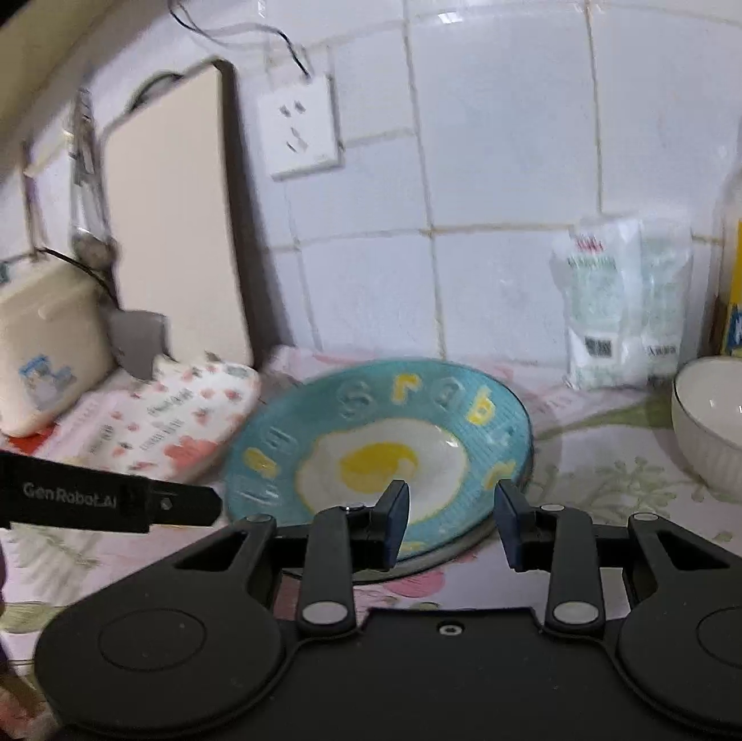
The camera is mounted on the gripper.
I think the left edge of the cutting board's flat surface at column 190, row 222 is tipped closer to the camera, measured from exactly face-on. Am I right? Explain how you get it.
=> Normal (right, down, forward): [-0.43, 0.37, -0.82]
Result: no
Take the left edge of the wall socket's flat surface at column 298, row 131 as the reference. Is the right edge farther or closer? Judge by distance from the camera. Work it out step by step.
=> Normal (right, down, forward): [-0.40, 0.49, -0.78]
Result: closer
